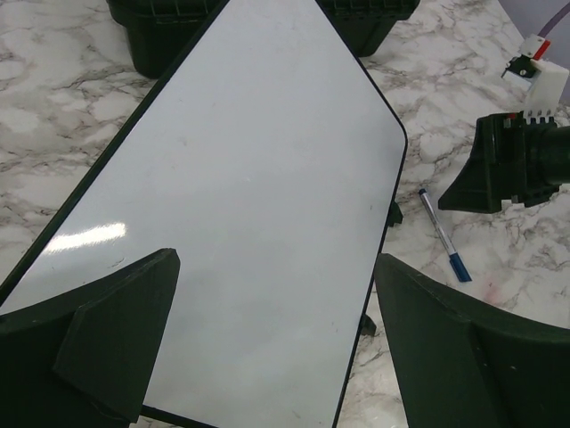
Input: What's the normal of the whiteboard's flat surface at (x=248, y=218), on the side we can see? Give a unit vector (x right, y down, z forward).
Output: x=0.68, y=-0.11, z=-0.72
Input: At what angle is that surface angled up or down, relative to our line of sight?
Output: 7° up
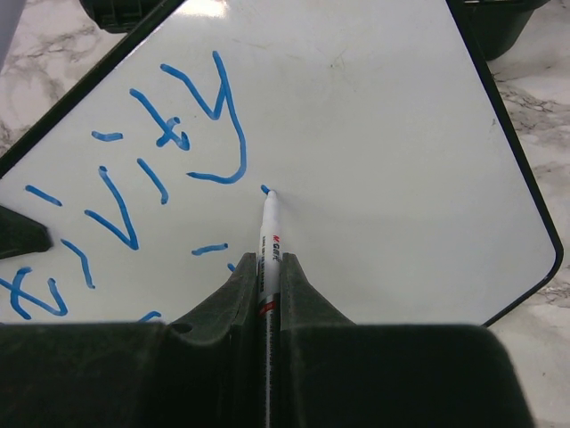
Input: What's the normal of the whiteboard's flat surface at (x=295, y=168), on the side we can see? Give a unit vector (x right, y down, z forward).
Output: x=0.19, y=0.41, z=-0.89
